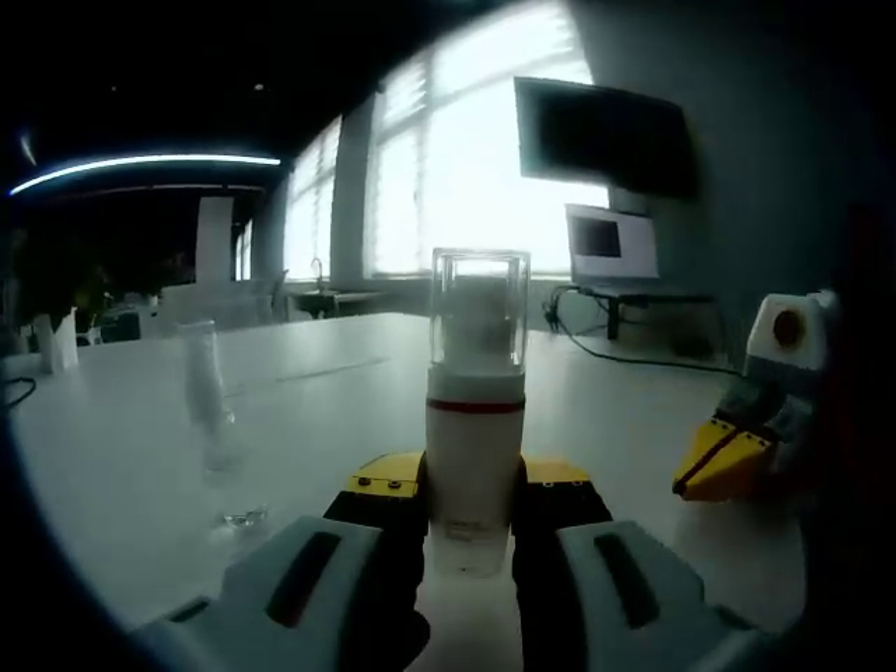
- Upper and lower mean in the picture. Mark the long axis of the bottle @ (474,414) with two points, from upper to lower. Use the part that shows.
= (470,249) and (474,576)
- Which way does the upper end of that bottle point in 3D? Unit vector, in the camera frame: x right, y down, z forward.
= x=-0.03, y=-1.00, z=-0.08
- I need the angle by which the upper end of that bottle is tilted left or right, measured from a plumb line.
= 1° left
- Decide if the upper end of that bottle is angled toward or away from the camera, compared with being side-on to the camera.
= toward
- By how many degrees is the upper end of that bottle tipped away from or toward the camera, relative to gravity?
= 5° away
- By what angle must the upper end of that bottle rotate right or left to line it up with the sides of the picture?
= turn it 1° right
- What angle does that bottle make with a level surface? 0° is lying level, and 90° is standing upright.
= 85°
